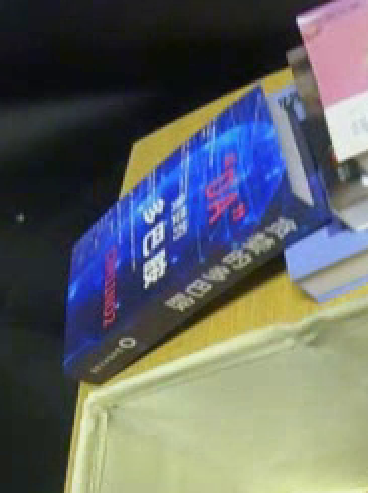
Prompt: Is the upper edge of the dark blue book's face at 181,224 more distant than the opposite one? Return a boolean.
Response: true

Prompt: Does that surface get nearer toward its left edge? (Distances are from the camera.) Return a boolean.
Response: false

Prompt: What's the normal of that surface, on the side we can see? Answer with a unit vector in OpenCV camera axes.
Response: [-0.78, -0.41, -0.47]

